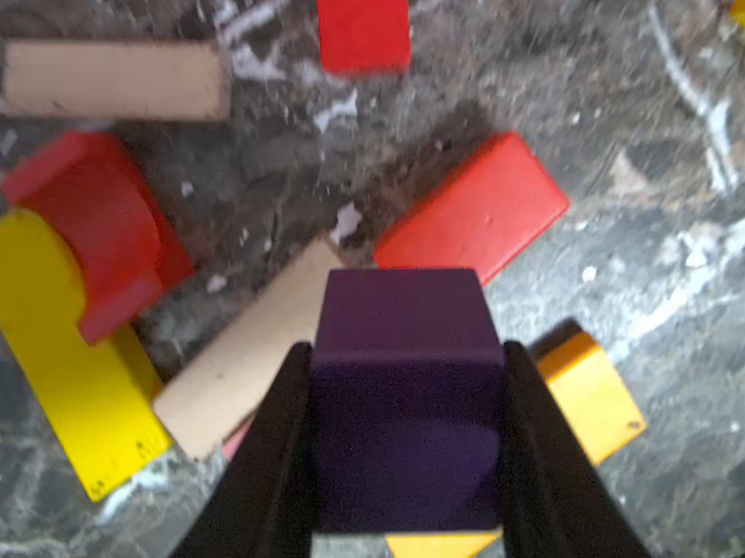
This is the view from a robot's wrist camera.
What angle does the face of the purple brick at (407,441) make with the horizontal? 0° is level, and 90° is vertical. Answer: 13 degrees
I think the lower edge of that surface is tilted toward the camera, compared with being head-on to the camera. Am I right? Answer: nope
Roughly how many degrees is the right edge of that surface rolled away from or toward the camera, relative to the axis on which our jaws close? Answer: away from the camera by 1 degree
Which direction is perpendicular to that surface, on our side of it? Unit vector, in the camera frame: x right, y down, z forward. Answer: x=-0.04, y=0.45, z=-0.89
